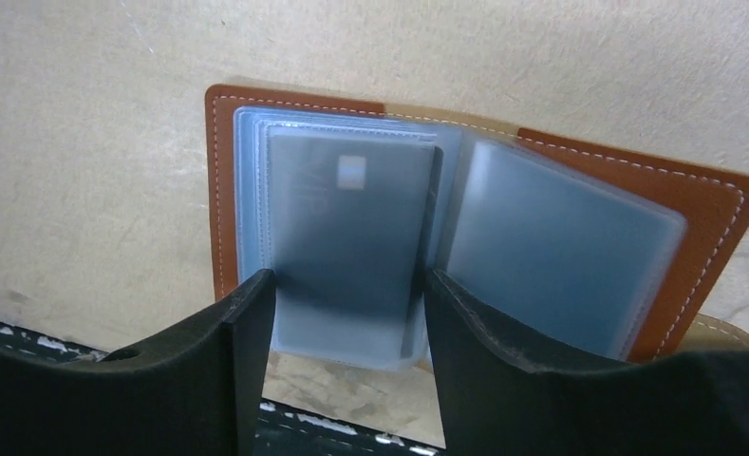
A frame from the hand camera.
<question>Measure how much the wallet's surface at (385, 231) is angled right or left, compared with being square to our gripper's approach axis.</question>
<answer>7° left.</answer>
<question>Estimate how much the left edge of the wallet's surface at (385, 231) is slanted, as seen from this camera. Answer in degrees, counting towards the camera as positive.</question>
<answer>-2</answer>
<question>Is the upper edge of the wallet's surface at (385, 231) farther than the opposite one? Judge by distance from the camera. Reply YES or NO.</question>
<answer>NO</answer>
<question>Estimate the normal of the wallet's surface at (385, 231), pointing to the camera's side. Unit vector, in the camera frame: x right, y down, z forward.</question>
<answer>x=-0.05, y=0.33, z=-0.94</answer>
